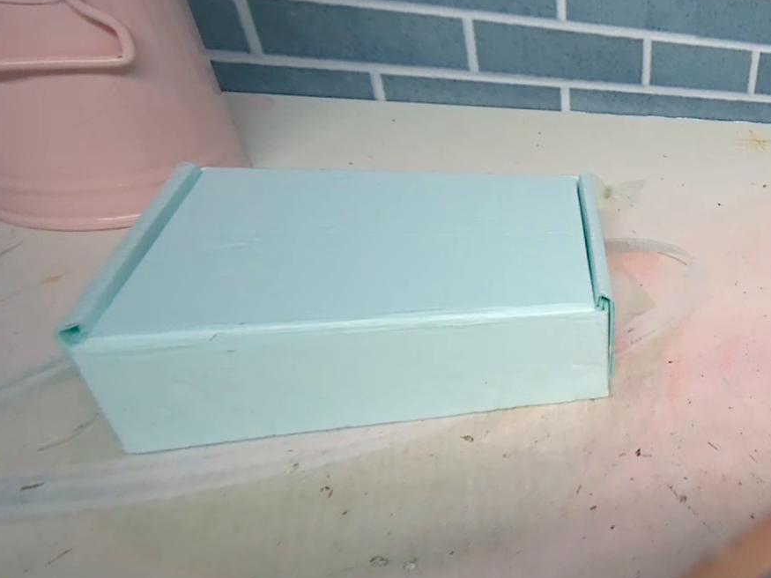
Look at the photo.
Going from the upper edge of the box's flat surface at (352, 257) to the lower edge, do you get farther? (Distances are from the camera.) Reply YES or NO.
NO
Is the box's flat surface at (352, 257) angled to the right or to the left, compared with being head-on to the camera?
Left.
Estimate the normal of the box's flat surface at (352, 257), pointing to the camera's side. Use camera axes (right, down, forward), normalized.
x=-0.17, y=-0.80, z=-0.58
